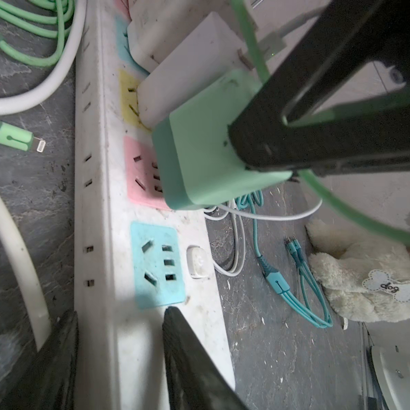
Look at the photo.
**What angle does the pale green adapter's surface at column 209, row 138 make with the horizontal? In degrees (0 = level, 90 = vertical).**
84°.

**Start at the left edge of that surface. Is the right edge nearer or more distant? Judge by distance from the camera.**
Nearer.

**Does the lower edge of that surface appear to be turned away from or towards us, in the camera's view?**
Towards.

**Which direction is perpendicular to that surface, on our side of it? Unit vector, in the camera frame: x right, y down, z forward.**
x=-0.40, y=-0.10, z=-0.91

